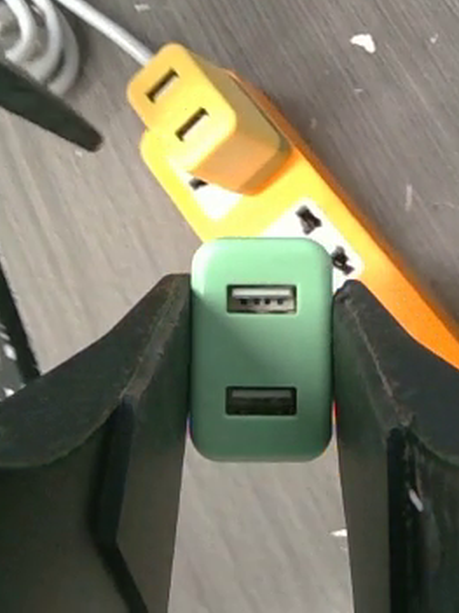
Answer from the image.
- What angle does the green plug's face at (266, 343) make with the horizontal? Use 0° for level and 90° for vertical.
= 23°
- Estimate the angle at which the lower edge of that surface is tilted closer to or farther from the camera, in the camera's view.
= farther by 8°
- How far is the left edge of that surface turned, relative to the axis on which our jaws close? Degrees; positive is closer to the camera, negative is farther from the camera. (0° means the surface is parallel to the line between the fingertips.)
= 1
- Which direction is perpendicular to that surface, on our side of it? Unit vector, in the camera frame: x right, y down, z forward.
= (-0.04, 0.09, -1.00)
